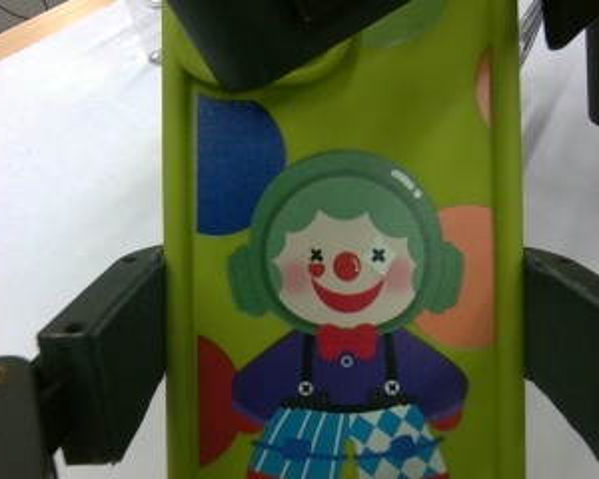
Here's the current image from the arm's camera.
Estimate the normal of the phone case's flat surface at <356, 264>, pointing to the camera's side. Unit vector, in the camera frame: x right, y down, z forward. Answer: [-0.02, 0.06, -1.00]
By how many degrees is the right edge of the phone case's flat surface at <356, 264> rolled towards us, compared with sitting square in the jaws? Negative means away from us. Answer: 1
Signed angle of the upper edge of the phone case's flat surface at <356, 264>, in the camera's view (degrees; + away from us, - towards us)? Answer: -7
